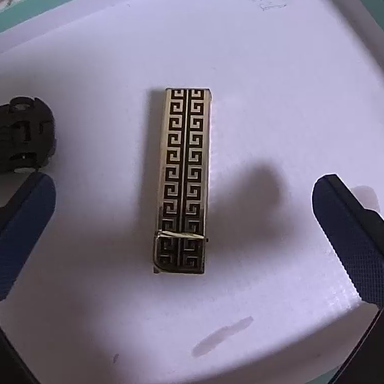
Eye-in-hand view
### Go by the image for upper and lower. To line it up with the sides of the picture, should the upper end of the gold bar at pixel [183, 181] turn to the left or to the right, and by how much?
Turn it to the left by 2 degrees.

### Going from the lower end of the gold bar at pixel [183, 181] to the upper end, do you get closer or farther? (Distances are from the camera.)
Farther.

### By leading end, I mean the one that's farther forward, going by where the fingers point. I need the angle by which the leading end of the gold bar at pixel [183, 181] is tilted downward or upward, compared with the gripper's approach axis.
Upward by 47 degrees.

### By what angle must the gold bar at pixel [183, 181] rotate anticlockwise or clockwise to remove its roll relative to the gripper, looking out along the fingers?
Turn it anticlockwise by 3 degrees.

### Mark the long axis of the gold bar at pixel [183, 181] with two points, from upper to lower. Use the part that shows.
[187, 88] and [179, 273]

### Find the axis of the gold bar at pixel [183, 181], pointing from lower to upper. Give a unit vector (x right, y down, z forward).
(0.03, -0.99, 0.14)

